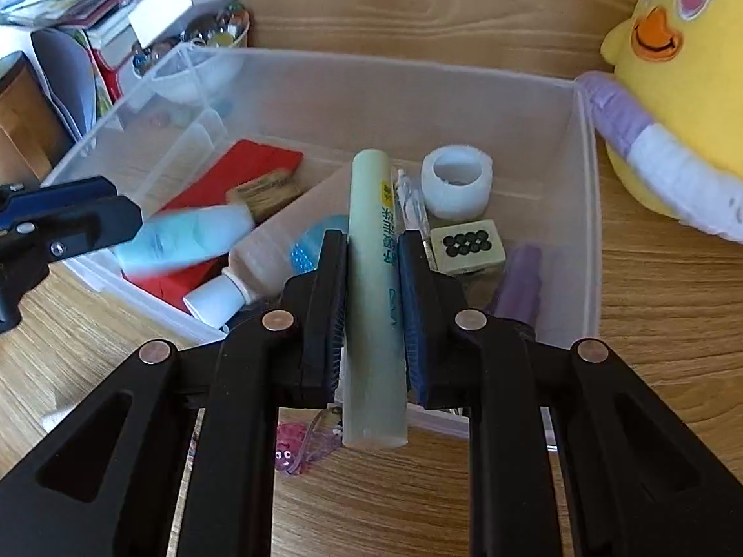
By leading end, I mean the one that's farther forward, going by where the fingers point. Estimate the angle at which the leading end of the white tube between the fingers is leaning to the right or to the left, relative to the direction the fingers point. 1 deg left.
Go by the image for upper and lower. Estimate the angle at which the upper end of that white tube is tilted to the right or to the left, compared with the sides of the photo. 1 deg left.
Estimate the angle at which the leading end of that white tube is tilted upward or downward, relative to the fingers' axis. 35 deg up.
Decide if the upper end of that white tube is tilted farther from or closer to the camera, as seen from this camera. Farther.
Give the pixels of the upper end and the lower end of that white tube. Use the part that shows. [371, 149] and [375, 448]
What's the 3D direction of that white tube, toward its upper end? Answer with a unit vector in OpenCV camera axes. x=-0.01, y=-0.93, z=0.37
